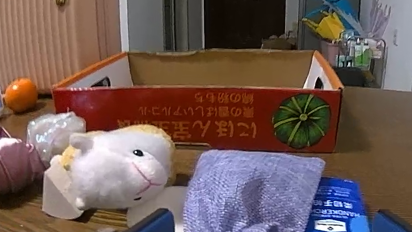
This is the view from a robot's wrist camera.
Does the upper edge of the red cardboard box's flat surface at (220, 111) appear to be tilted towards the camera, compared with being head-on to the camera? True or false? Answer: true
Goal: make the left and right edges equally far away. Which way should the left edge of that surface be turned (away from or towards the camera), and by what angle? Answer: turn it towards the camera by 9 degrees
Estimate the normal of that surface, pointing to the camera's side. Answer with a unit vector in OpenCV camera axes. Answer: (-0.19, 0.39, -0.90)
